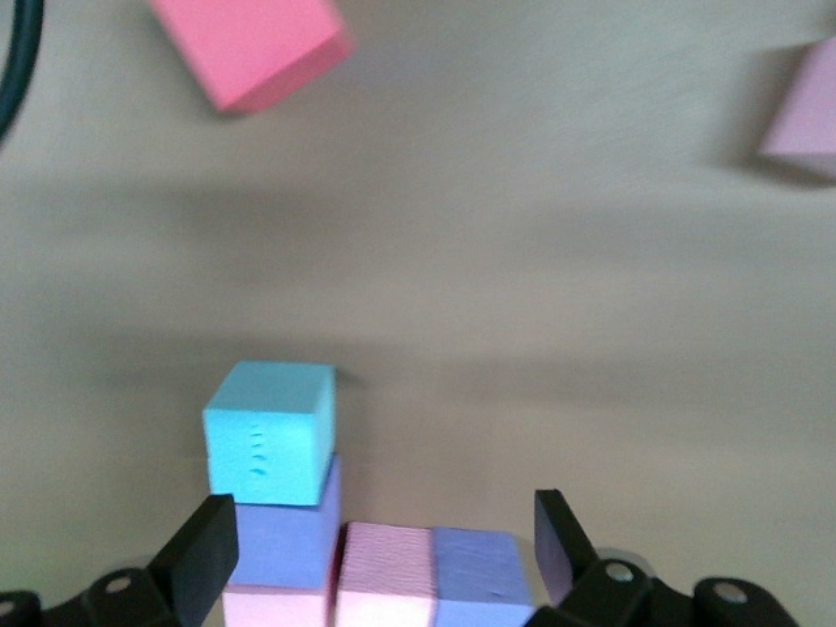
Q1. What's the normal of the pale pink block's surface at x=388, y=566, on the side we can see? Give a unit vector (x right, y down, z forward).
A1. x=0.13, y=-0.93, z=-0.35

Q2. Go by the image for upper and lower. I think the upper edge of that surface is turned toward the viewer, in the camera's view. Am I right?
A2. No.

